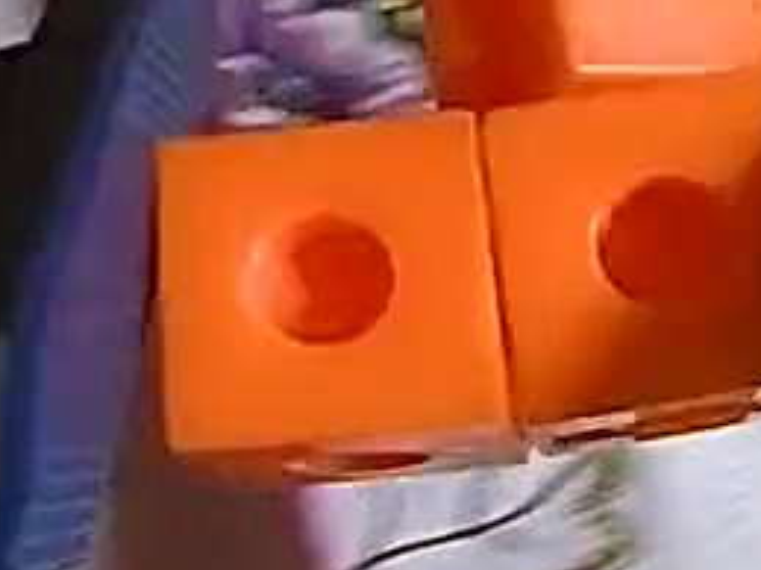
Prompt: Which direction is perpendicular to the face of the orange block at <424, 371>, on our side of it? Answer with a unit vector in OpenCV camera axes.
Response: [-0.04, -0.03, -1.00]

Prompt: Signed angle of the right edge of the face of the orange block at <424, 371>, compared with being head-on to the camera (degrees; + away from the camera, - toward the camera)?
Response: -1

